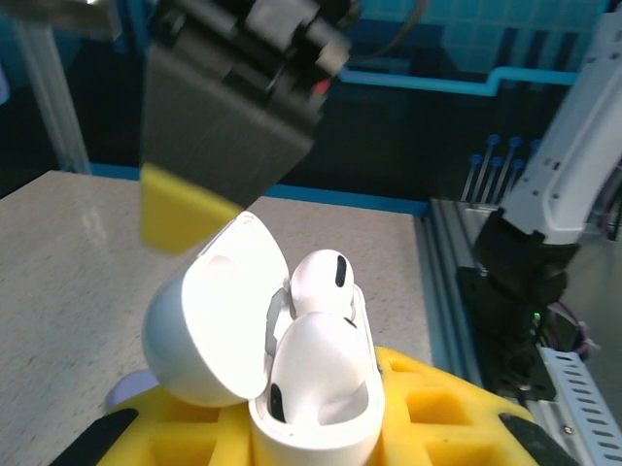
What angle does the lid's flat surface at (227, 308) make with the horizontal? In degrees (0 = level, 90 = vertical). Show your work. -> Normal (right, down, forward): x=0.78, y=-0.57, z=-0.24
Up: x=0.06, y=-0.82, z=-0.56
Result: 49 degrees
